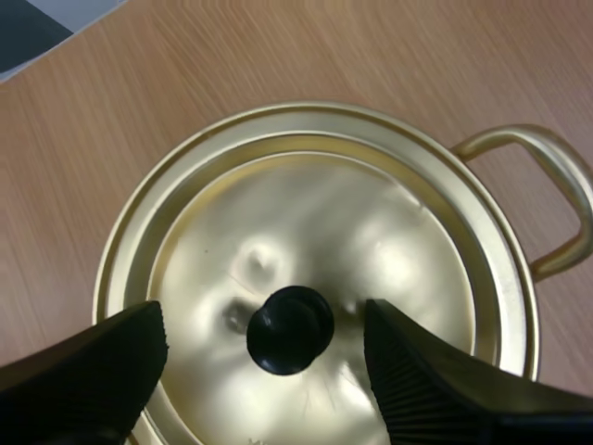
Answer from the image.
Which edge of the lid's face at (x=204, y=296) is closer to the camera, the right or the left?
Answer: the right edge
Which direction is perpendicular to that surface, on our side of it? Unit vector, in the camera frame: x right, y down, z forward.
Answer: [-0.19, -0.05, -0.98]
